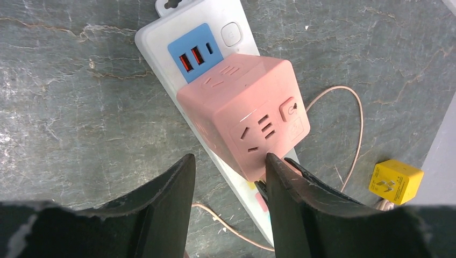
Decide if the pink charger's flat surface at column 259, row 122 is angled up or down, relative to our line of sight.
Down
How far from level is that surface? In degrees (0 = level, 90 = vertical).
3°
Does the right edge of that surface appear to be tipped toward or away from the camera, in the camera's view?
Away from the camera
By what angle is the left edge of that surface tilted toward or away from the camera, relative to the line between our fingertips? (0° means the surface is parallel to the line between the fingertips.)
28° toward the camera
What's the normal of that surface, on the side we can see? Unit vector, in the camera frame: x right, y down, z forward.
(0.46, 0.30, -0.84)
